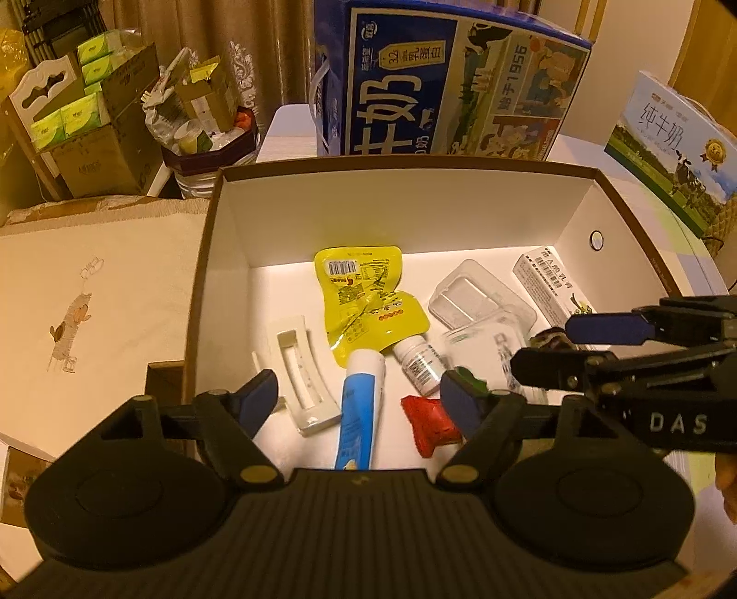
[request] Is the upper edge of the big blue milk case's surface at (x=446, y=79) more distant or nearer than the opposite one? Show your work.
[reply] Normal (right, down, forward): [0.33, 0.82, -0.47]
Result: Nearer
